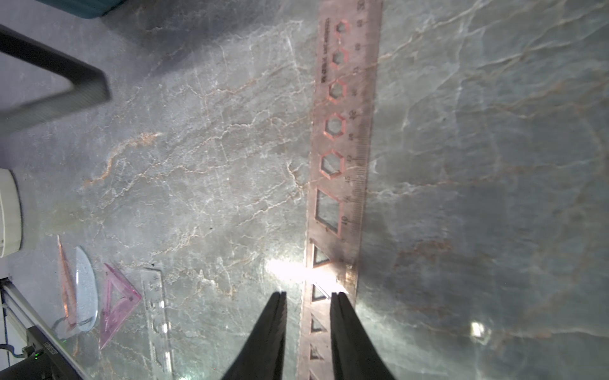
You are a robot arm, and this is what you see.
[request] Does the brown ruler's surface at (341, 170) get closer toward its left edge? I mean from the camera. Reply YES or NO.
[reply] NO
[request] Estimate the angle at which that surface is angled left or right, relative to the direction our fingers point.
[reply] 27° left
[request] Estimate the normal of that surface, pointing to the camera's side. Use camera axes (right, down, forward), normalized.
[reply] x=-0.44, y=0.08, z=-0.90
